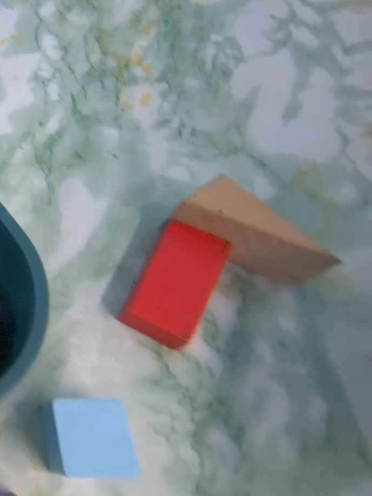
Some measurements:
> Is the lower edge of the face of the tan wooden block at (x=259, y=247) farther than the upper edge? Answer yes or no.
Yes.
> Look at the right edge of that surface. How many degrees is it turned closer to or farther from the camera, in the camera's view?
Closer by 8 deg.
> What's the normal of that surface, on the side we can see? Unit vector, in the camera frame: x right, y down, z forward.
[-0.16, 0.74, -0.65]
